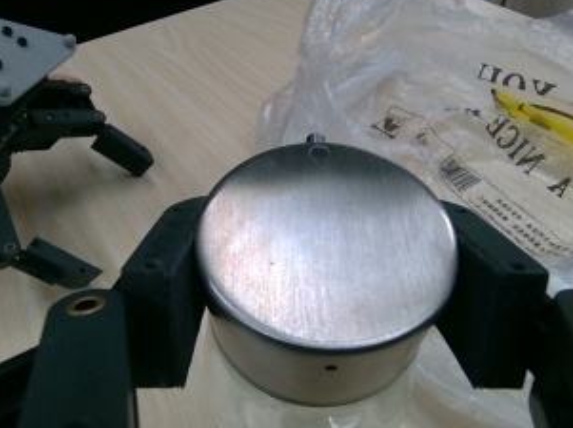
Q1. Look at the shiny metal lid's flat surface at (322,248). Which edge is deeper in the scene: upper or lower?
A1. upper

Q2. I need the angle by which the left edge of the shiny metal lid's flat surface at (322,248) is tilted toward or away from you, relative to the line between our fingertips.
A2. toward by 1 degree

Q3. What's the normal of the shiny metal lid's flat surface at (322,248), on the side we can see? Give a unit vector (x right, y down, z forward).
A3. (0.04, -0.62, -0.78)

